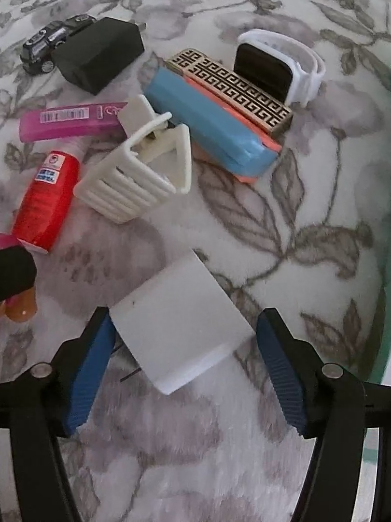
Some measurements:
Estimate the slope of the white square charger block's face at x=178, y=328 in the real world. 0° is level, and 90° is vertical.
2 degrees
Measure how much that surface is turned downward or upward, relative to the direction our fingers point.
29 degrees upward
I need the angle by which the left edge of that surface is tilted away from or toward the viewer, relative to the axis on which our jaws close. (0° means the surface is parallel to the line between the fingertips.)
9 degrees away from the viewer
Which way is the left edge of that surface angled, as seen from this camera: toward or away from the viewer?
away from the viewer
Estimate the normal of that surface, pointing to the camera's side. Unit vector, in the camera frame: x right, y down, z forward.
x=-0.12, y=-0.16, z=-0.98
